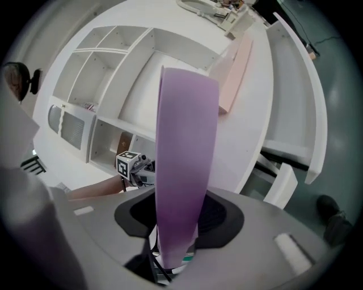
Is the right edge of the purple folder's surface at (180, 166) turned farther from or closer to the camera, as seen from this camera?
farther
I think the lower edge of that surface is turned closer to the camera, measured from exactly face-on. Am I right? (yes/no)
no
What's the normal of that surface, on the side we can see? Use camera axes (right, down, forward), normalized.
x=0.15, y=0.12, z=-0.98
